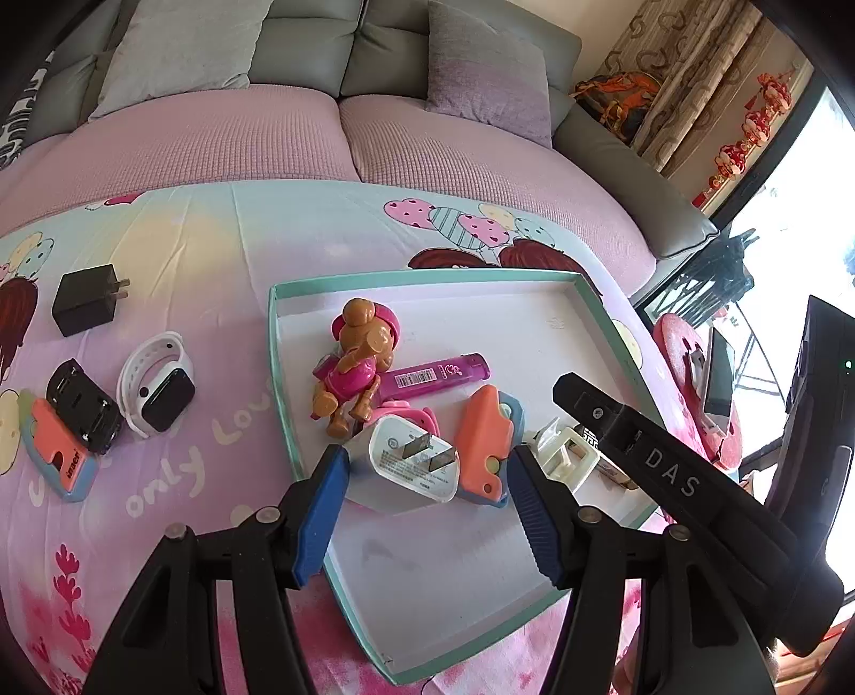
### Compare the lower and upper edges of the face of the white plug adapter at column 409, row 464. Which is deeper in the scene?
the upper edge

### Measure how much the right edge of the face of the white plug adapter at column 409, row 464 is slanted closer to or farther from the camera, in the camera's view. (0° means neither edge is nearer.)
23 degrees farther from the camera

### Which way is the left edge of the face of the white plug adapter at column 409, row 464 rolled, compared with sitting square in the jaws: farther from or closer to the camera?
closer to the camera

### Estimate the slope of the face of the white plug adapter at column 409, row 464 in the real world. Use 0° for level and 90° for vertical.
7 degrees

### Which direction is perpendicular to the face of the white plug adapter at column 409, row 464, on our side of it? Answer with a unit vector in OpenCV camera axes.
(0.41, -0.56, -0.72)

